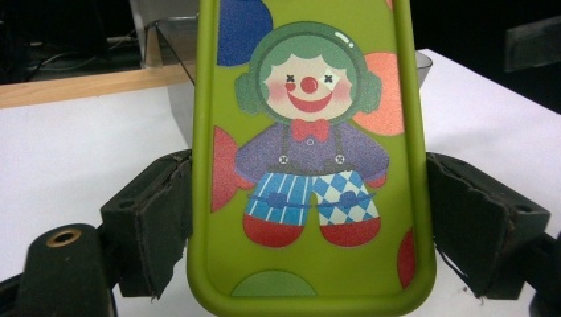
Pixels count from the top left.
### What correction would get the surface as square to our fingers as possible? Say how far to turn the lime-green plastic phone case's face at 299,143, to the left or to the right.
0°

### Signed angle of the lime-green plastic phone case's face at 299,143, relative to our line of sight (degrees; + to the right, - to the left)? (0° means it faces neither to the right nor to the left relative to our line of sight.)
4

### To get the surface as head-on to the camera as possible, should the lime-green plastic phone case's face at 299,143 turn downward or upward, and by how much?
turn it 12° down

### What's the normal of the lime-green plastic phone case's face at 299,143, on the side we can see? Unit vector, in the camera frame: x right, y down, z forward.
x=0.00, y=-0.16, z=-0.99

